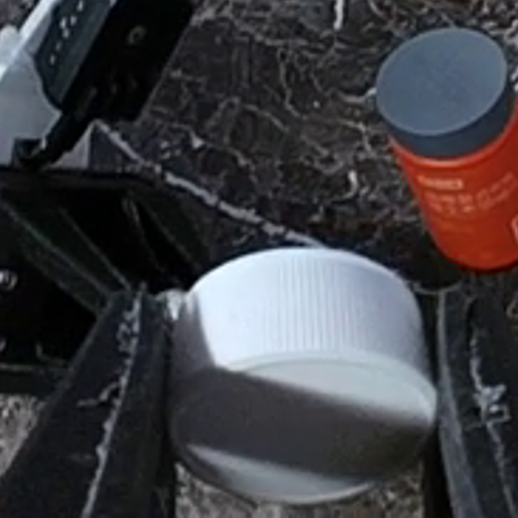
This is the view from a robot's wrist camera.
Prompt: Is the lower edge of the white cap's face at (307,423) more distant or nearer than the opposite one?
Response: more distant

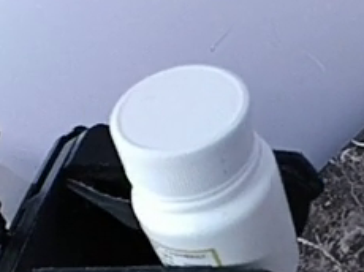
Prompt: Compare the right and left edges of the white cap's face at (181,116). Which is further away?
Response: left

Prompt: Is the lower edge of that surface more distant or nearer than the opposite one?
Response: nearer

